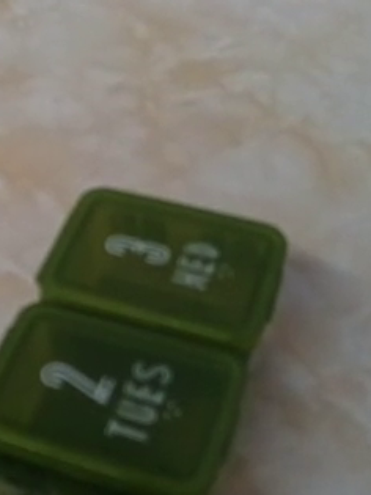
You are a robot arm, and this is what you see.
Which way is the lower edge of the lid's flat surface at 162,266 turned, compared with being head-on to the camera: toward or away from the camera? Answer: Toward.
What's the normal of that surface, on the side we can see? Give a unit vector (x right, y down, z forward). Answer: x=0.04, y=-0.67, z=-0.74
